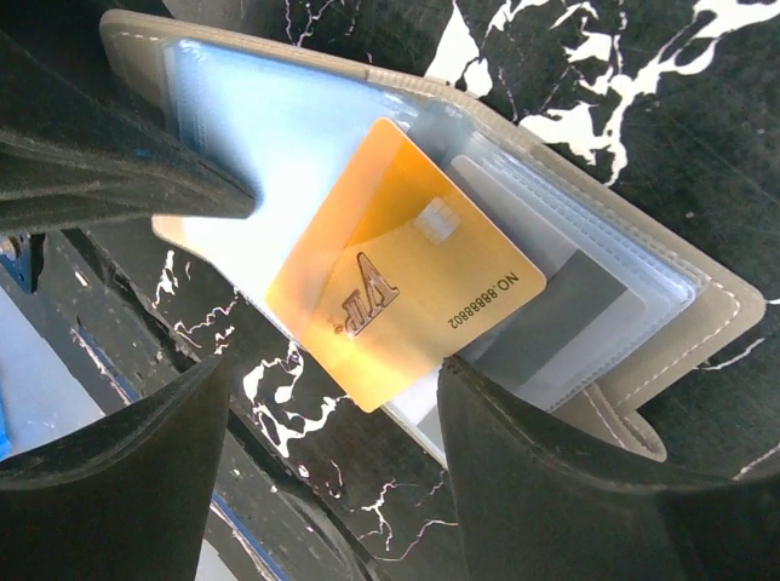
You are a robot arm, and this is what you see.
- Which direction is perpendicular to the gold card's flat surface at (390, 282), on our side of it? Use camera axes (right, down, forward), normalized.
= x=-0.51, y=0.40, z=-0.76
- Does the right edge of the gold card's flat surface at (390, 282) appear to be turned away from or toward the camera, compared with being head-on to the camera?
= toward
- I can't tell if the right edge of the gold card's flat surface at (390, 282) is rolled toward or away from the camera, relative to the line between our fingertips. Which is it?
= toward
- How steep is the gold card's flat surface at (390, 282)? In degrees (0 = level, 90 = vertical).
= 1°
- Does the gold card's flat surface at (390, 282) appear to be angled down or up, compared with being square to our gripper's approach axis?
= up
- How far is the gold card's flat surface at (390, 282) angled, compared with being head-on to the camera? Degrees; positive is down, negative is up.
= 27
